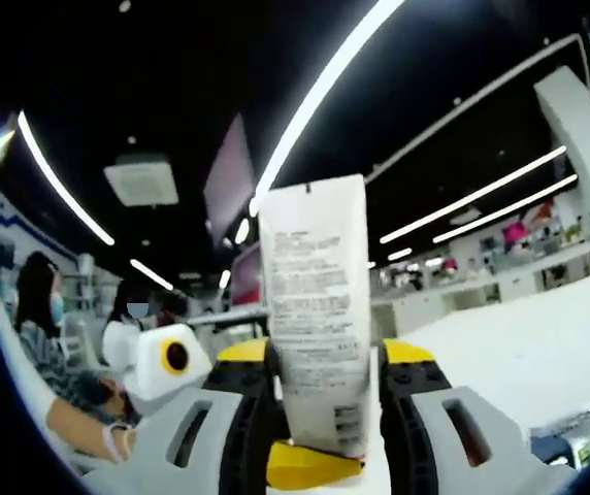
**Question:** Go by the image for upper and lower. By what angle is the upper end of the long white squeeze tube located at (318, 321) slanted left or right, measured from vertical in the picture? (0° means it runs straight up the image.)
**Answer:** 6° left

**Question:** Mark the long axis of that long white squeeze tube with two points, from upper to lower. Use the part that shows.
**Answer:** (305, 177) and (336, 460)

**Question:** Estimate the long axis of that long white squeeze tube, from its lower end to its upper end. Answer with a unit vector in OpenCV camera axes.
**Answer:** [-0.08, -0.99, 0.09]

